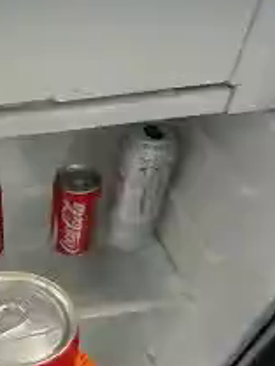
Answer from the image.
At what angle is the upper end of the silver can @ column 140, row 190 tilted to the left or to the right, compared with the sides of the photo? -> 13° right
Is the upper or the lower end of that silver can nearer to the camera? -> upper
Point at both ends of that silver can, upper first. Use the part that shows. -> column 155, row 125 and column 126, row 250
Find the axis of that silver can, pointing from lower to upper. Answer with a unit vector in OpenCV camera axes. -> x=0.14, y=-0.81, z=-0.57
